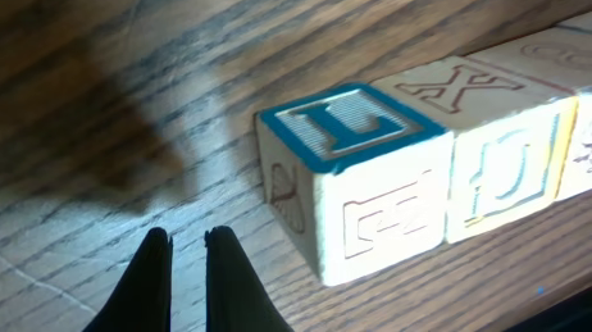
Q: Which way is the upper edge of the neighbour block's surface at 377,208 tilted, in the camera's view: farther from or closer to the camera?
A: closer
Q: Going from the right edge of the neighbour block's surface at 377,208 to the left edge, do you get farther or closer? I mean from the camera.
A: closer
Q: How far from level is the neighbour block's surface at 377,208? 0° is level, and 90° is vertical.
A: 2°
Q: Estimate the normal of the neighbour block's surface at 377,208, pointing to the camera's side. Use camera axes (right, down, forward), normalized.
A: x=0.47, y=0.47, z=-0.75
